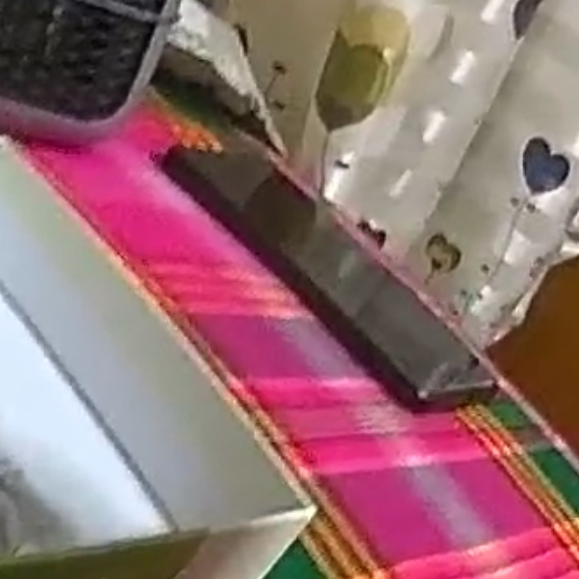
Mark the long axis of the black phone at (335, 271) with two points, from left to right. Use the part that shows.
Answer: (182, 136) and (478, 415)
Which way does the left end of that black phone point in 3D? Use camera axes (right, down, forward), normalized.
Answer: (-0.66, -0.61, 0.43)
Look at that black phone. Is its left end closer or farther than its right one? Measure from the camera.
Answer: Farther.
